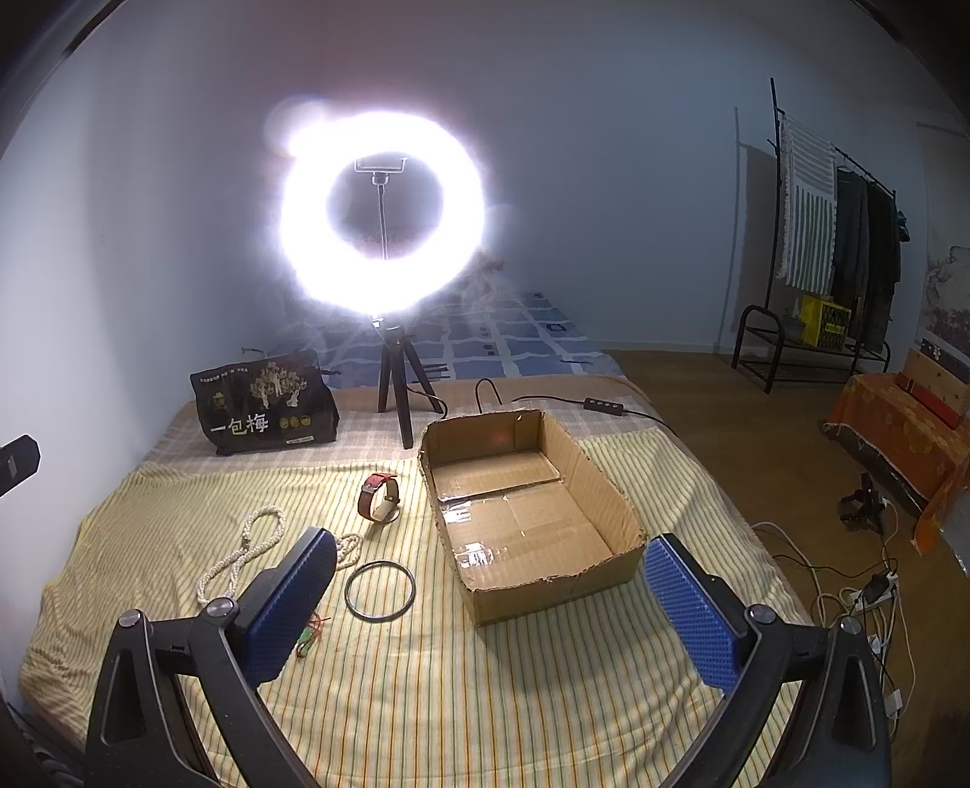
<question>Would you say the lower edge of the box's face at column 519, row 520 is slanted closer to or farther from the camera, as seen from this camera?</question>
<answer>closer to the camera</answer>
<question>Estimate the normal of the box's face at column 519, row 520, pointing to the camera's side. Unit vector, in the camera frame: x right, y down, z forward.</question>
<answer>x=-0.01, y=-0.90, z=-0.44</answer>
